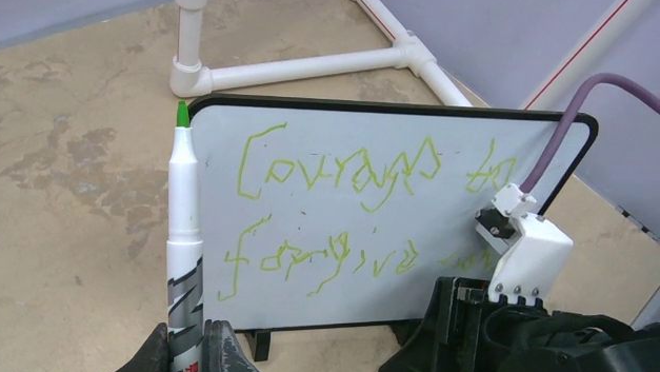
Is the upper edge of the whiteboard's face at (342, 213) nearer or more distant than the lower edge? nearer
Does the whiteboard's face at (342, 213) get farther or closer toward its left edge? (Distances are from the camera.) closer
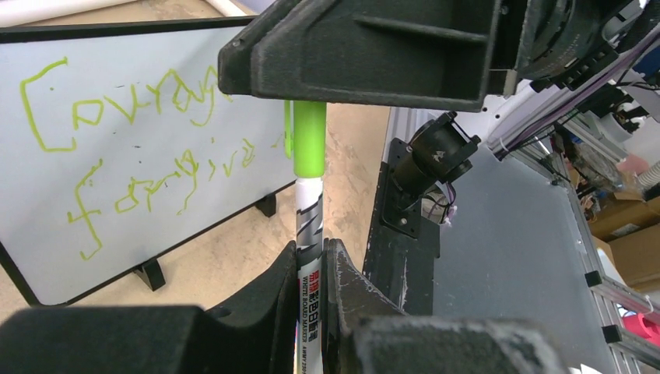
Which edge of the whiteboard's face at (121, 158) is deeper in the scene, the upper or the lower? lower
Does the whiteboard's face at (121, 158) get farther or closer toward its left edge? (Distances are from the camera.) closer
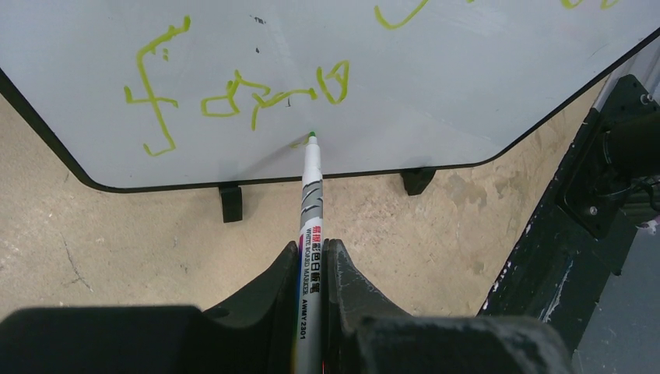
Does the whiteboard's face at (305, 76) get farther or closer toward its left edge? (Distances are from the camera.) closer
